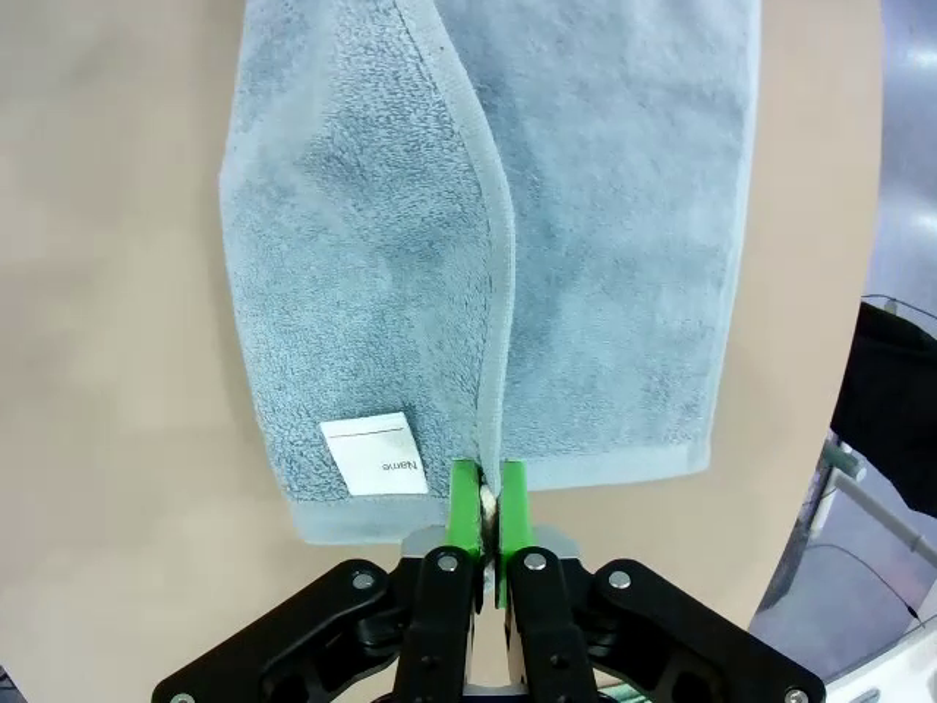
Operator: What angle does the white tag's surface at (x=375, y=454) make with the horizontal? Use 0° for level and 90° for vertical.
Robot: 15 deg
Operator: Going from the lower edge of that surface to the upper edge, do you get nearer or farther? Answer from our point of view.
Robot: nearer
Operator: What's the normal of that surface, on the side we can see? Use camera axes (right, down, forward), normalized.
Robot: [-0.02, 0.14, -0.99]
